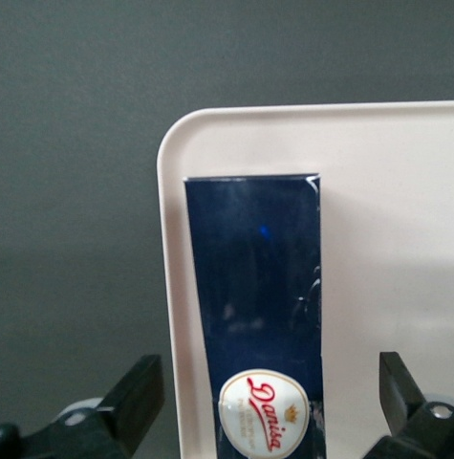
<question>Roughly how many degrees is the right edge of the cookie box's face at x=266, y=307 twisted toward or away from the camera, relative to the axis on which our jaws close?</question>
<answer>toward the camera by 7 degrees</answer>
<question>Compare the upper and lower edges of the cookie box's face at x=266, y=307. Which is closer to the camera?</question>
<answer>the upper edge</answer>
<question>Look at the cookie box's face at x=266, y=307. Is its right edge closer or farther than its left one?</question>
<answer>closer</answer>
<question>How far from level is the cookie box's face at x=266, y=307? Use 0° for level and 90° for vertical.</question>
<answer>6 degrees</answer>
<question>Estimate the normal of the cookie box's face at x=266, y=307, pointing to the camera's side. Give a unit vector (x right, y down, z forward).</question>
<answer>[-0.28, 0.12, -0.95]</answer>
